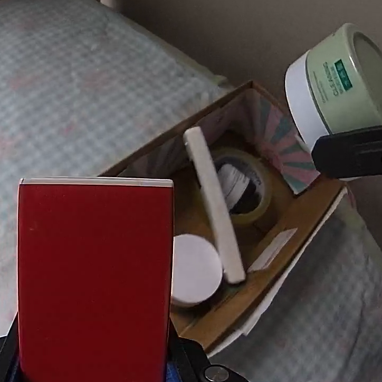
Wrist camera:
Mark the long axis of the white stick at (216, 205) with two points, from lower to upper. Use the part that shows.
(236, 284) and (191, 127)

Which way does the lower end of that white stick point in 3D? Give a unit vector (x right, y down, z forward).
(0.29, 0.95, -0.08)

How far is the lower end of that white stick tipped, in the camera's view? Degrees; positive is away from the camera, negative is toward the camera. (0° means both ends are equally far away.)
-1

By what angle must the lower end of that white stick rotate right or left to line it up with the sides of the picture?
Turn it left by 16 degrees.

